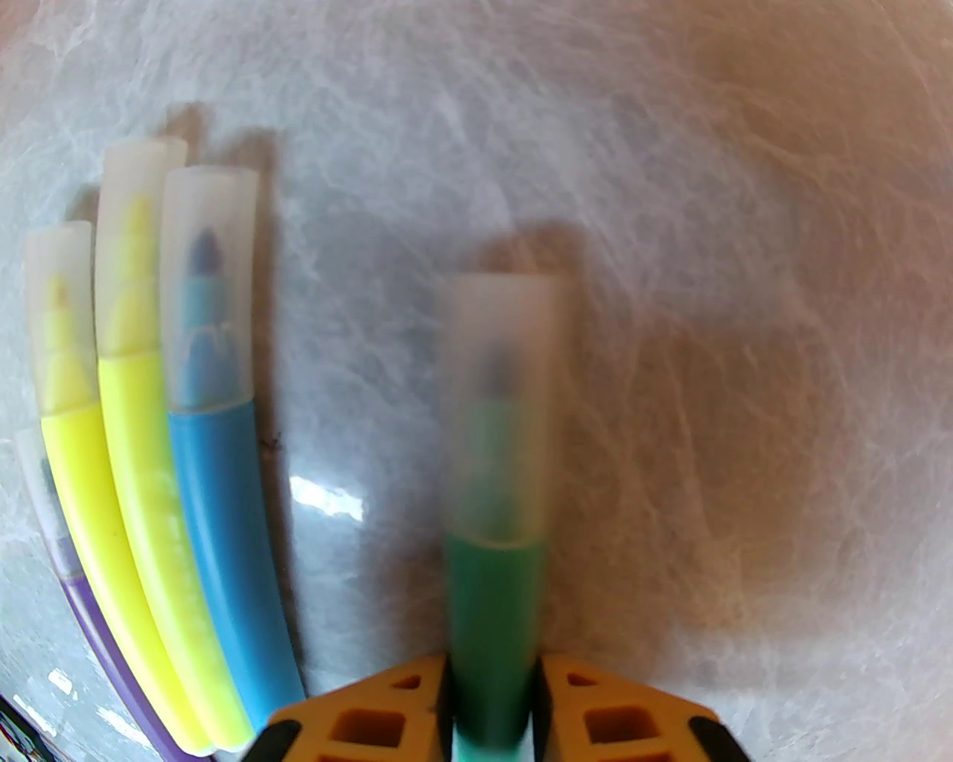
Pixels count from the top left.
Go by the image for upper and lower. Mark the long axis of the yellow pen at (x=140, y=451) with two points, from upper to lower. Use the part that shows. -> (x=137, y=139) and (x=239, y=749)
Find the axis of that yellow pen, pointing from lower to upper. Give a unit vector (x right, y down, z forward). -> [0.01, -0.98, -0.18]
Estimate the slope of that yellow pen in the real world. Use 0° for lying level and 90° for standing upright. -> 2°.
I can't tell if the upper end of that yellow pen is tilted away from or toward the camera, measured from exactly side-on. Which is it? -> Toward.
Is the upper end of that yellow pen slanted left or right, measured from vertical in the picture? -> Left.
